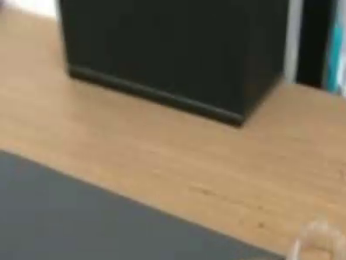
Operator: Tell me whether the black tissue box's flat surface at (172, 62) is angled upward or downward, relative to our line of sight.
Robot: down
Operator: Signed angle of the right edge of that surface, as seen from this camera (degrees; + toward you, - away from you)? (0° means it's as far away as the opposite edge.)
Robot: 30
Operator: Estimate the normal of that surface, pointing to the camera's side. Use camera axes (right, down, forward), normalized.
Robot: [-0.48, 0.36, -0.80]
